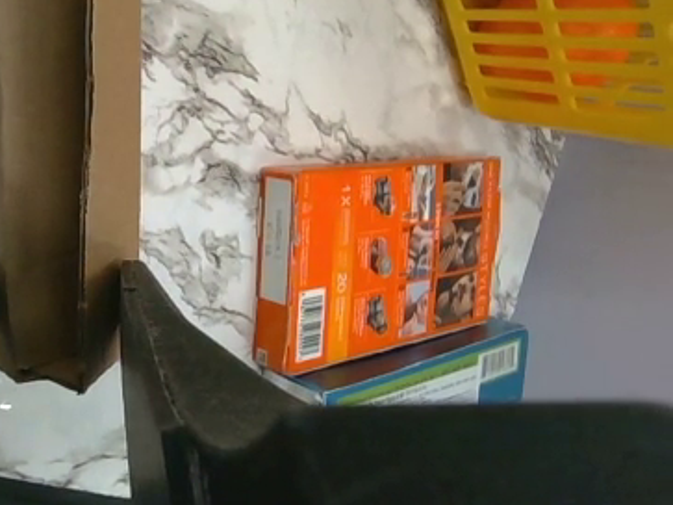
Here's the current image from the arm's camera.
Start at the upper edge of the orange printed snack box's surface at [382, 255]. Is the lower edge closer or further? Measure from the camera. Further
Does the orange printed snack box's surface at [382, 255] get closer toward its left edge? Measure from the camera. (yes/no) Yes
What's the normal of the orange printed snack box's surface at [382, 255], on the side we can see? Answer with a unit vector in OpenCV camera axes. (0.77, 0.17, -0.62)
